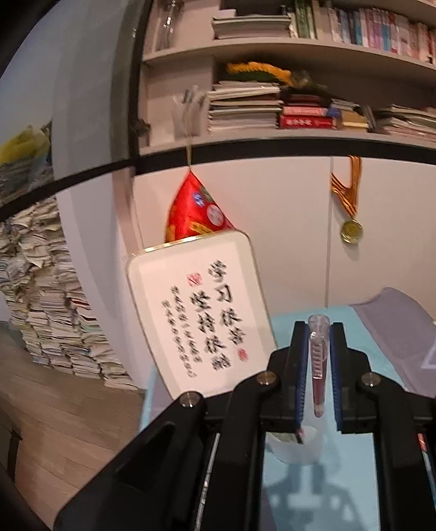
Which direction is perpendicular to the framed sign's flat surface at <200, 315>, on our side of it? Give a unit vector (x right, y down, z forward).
x=0.10, y=-0.01, z=-0.99
